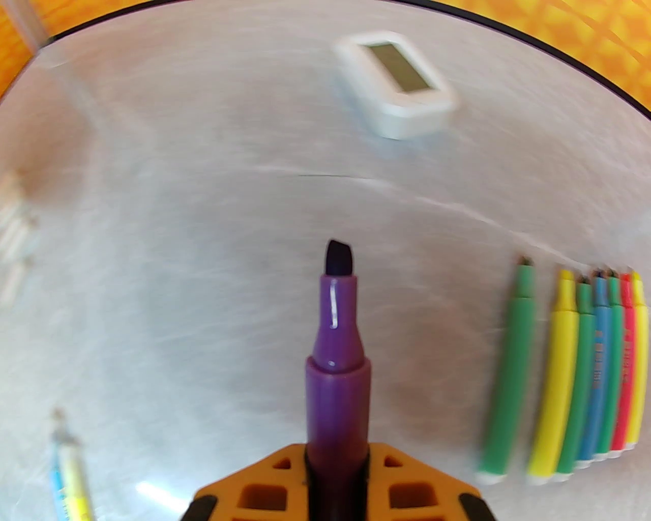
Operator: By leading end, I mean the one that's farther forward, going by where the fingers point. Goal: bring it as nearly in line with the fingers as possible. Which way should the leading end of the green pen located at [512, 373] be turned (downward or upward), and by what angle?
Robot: turn it down by 48 degrees
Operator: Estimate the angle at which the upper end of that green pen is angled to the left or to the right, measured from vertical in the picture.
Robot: right by 9 degrees
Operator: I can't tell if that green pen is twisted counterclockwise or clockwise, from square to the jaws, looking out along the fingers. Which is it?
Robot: CW
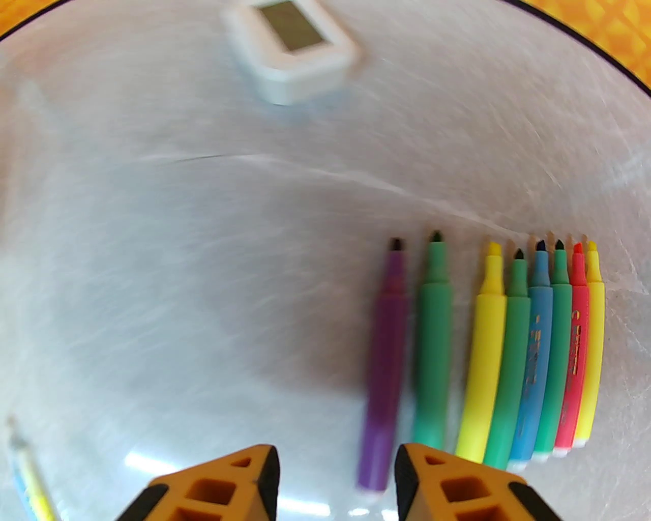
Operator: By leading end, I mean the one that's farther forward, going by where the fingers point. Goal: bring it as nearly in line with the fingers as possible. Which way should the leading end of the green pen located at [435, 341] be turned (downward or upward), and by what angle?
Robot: turn it down by 54 degrees
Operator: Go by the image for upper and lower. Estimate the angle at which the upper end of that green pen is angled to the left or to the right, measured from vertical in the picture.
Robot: right by 2 degrees
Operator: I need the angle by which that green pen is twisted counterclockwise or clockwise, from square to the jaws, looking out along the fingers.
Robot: CW by 3 degrees
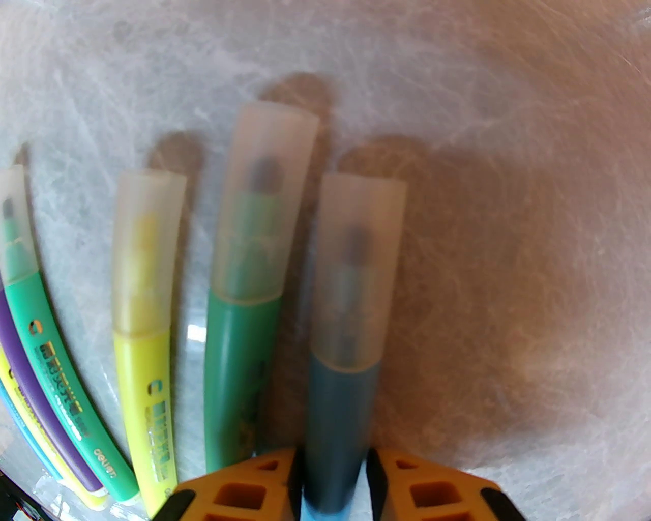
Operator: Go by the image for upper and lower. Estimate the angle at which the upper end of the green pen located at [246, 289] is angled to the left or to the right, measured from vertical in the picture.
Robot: right by 8 degrees
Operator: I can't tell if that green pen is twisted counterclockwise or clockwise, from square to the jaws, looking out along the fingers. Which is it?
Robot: CW
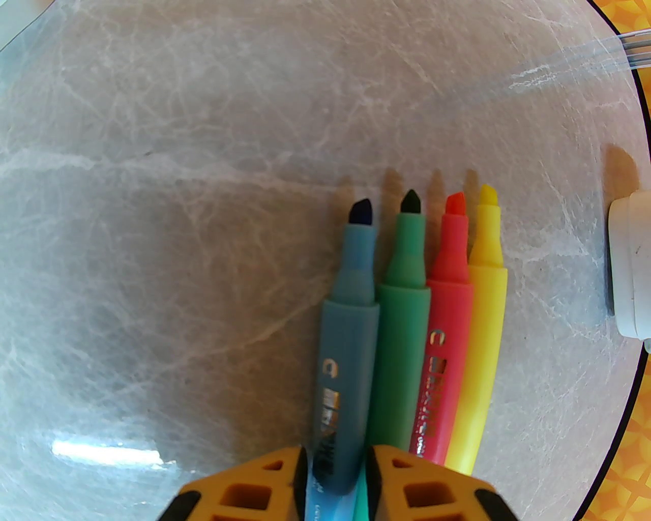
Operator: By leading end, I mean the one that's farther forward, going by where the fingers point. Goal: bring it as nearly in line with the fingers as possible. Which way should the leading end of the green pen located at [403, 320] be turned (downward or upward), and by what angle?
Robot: turn it down by 62 degrees
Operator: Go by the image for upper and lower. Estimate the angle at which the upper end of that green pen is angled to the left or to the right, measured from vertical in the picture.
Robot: right by 5 degrees
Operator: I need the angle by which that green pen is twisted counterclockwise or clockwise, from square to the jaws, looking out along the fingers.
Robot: CW by 5 degrees
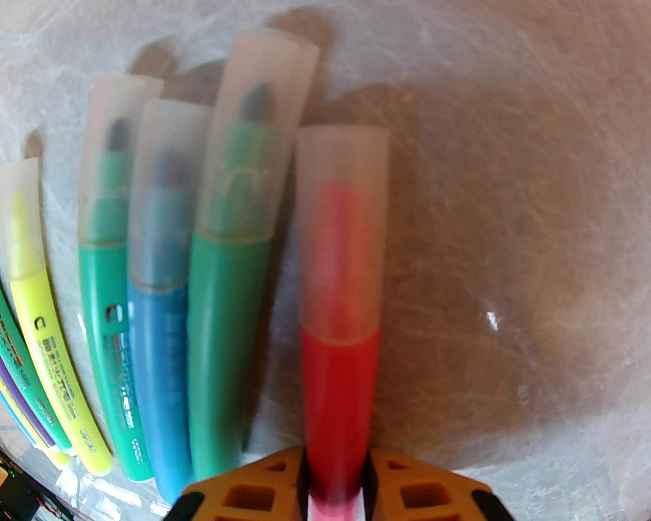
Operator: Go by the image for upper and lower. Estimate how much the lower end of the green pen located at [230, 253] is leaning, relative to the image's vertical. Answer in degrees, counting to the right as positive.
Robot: -8
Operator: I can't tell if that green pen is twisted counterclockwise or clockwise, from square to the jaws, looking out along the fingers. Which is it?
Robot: CW
